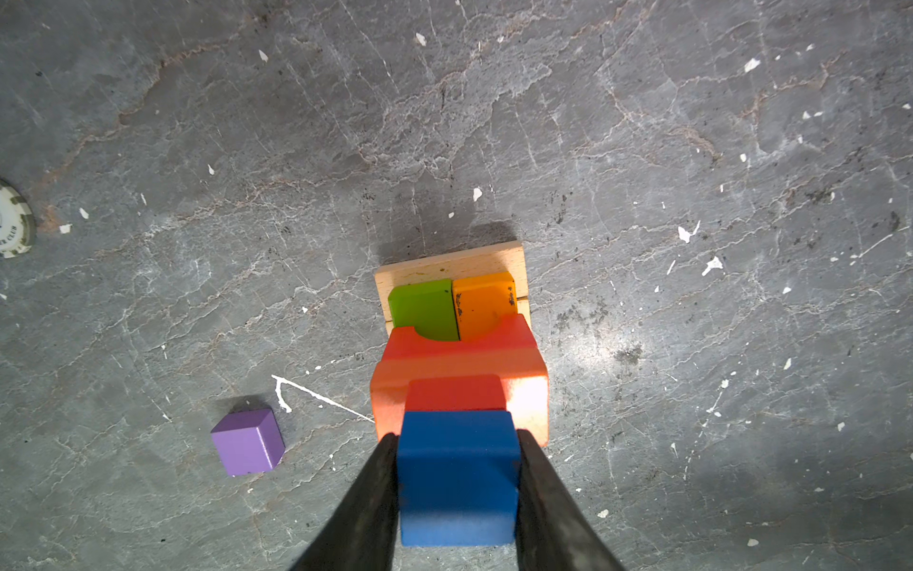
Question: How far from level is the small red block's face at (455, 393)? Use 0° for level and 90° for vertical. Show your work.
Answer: Normal (right, down, forward): (-0.04, -0.95, -0.32)
Up: (0.00, 0.32, -0.95)
Result: 90°

